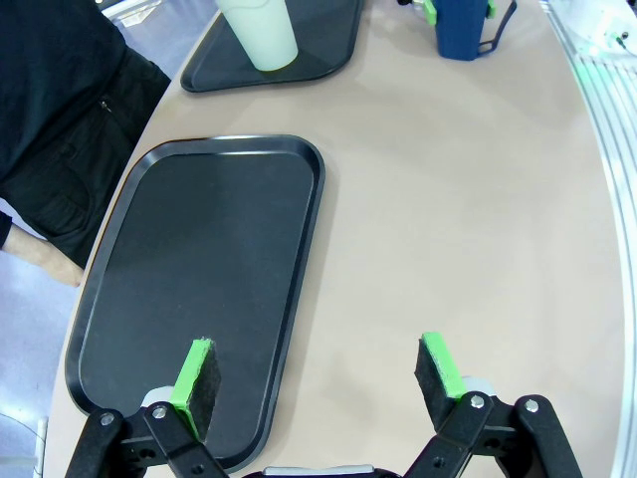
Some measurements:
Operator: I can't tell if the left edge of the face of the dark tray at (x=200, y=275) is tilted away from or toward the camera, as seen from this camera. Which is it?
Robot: away
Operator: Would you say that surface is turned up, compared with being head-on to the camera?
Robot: yes
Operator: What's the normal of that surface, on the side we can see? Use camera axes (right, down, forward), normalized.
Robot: [-0.23, -0.41, -0.88]
